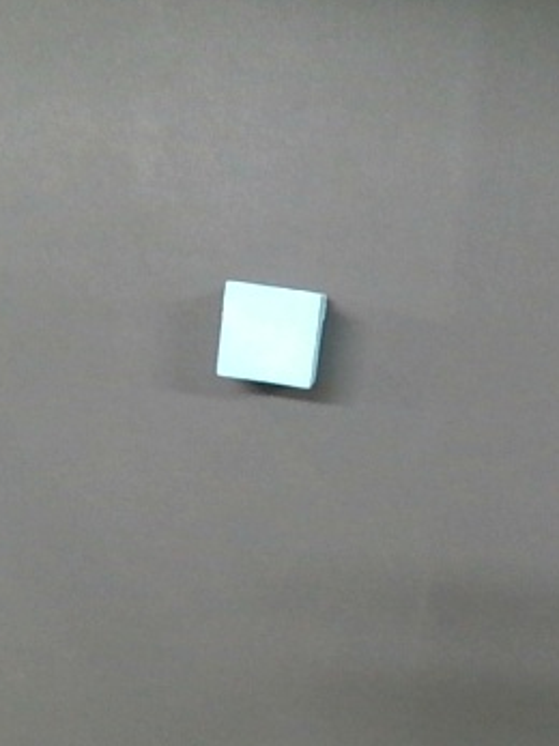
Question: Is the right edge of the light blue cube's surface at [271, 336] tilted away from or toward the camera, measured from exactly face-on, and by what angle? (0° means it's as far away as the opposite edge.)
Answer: Toward by 7°.

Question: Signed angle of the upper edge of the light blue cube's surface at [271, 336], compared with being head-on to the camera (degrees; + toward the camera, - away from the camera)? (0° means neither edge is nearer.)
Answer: 6

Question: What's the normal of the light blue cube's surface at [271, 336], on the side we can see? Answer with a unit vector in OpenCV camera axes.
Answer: x=-0.11, y=0.15, z=-0.98

